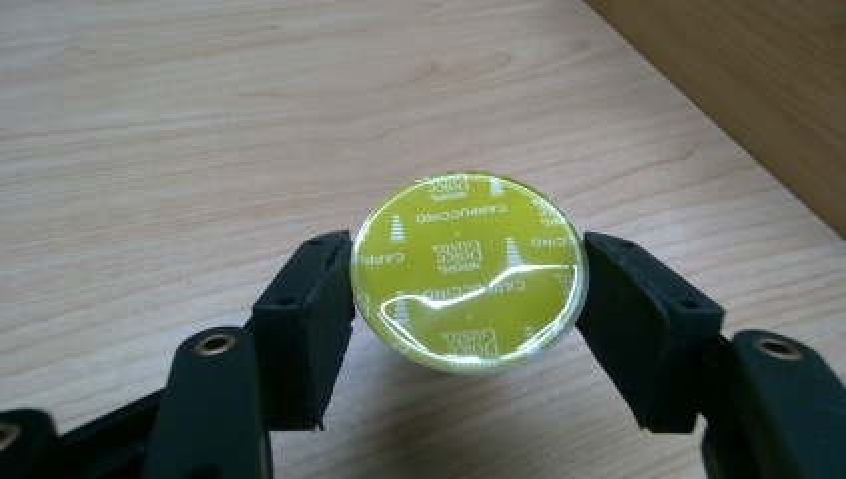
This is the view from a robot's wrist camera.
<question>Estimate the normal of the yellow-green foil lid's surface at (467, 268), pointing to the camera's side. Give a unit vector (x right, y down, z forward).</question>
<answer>[-0.10, -0.47, -0.88]</answer>
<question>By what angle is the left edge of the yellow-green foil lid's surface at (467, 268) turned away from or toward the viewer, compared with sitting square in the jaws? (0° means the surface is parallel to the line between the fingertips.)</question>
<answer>away from the viewer by 6 degrees</answer>
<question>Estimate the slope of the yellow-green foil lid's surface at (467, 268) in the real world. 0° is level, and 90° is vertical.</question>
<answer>11 degrees</answer>
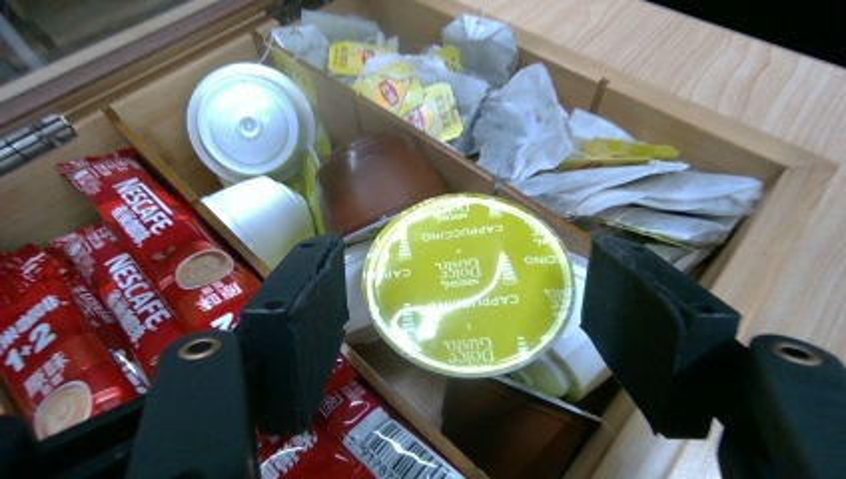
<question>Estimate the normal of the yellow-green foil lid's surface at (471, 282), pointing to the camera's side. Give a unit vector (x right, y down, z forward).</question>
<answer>[-0.07, -0.58, -0.81]</answer>
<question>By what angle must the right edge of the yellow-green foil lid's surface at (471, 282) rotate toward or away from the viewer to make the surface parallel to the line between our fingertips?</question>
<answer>turn it away from the viewer by 4 degrees</answer>
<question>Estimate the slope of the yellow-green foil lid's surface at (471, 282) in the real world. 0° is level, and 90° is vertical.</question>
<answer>2 degrees</answer>
